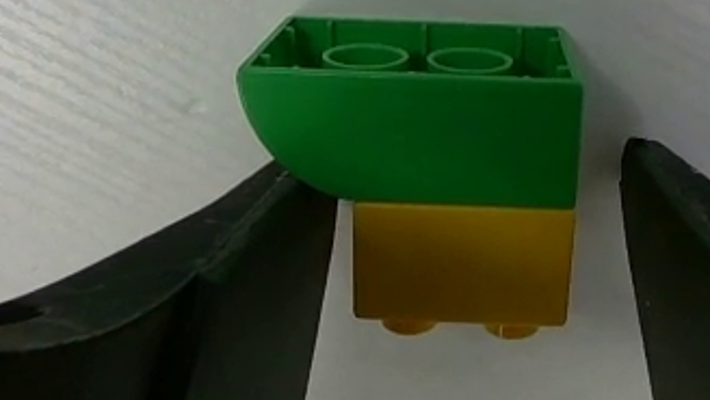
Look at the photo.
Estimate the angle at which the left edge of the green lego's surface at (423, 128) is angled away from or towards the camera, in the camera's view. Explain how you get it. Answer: Normal (right, down, forward): x=-0.18, y=0.49, z=-0.85
Result: 7° away from the camera
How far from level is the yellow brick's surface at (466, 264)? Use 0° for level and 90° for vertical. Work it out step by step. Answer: Normal (right, down, forward): x=-0.15, y=0.47, z=-0.87
Up: x=-0.13, y=0.43, z=-0.89
Result: 3°
